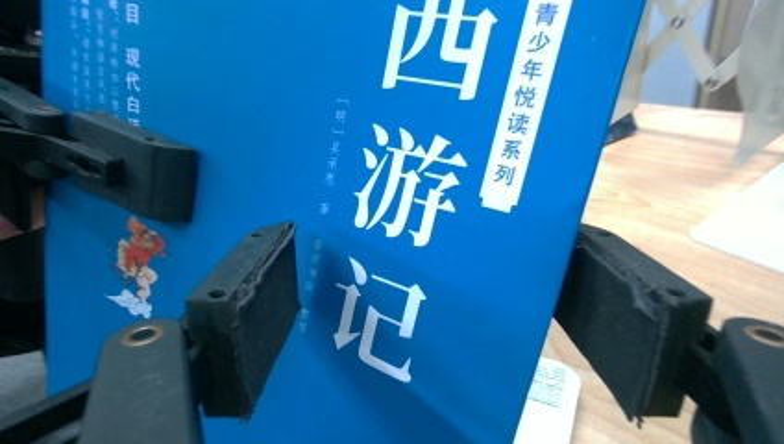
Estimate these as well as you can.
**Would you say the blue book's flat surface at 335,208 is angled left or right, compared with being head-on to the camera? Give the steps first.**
Normal (right, down, forward): [-0.39, 0.17, -0.90]
Result: left

